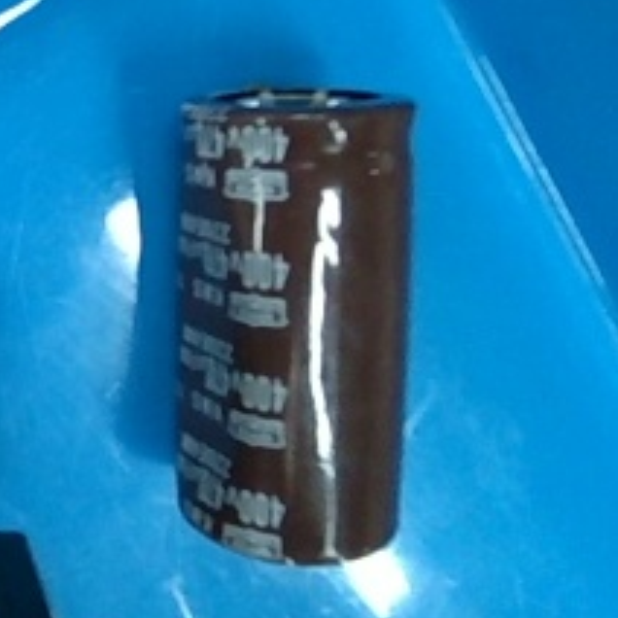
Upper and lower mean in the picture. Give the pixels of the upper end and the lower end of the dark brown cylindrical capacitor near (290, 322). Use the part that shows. (297, 91) and (282, 560)
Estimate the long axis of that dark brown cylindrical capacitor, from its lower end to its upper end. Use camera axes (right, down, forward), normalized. [0.05, -0.95, -0.30]
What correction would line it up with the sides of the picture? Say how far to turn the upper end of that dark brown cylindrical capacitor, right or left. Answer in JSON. {"turn": "left", "degrees": 2}
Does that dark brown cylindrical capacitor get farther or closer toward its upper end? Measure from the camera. Closer
